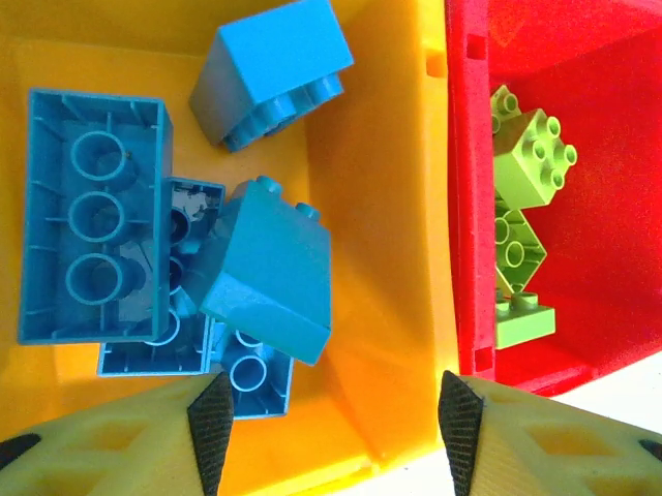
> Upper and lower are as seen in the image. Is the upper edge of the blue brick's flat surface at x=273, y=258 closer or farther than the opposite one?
Farther
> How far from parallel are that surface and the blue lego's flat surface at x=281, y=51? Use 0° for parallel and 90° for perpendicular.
49 deg
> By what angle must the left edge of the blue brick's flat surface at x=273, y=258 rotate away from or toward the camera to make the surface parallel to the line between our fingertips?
Turn it away from the camera by 38 deg
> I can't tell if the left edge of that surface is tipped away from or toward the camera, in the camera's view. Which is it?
Toward the camera
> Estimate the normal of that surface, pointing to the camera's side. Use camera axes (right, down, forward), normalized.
[0.60, -0.62, -0.51]
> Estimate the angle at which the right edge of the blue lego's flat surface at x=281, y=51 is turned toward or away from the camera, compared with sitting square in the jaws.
Away from the camera by 24 deg
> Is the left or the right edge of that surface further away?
The right edge
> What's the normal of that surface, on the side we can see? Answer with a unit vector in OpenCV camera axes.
[0.39, 0.07, -0.92]
